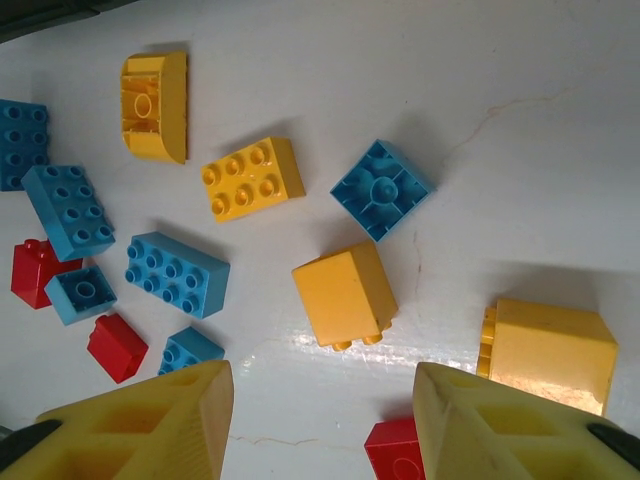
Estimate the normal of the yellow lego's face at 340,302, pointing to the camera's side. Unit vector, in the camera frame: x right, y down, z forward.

(-0.42, 0.17, -0.89)

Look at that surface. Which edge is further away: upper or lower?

The lower edge

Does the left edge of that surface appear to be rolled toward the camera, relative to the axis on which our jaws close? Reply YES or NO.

NO

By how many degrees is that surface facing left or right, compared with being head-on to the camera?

Left by 23°

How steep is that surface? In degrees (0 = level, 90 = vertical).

1°

